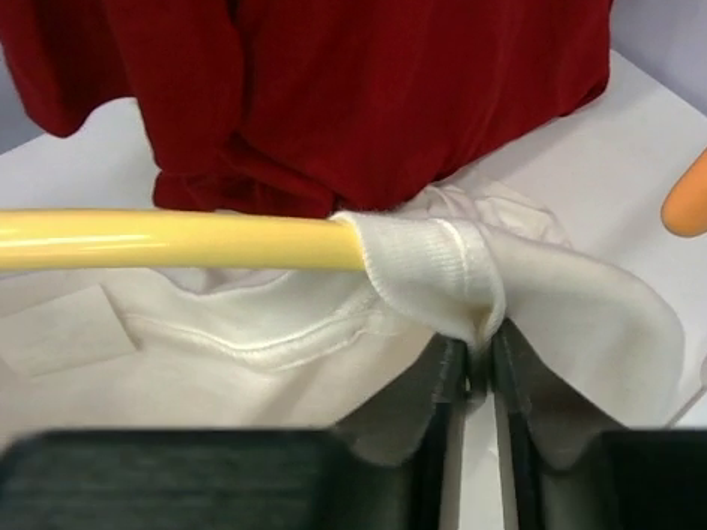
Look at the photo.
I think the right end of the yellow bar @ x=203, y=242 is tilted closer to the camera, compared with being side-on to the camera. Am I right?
Nope.

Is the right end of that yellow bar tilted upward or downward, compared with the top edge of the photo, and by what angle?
1° downward.

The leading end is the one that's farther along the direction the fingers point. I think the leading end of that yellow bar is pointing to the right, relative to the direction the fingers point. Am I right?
Yep.

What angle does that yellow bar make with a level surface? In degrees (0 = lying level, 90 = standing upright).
27°.

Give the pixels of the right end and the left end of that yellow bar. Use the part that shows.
x=363, y=245 and x=0, y=238

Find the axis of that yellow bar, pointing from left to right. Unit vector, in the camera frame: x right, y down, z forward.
x=0.91, y=0.00, z=0.41

